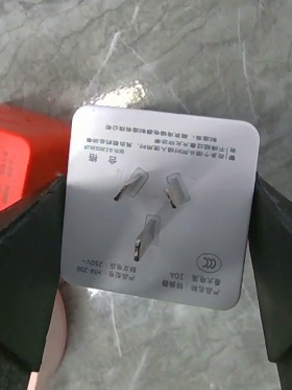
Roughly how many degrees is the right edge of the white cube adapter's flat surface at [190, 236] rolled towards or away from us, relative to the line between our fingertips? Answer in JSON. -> {"direction": "towards", "degrees": 7}
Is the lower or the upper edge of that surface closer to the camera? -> The upper edge
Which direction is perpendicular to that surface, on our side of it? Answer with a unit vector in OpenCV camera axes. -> x=-0.20, y=0.14, z=-0.97
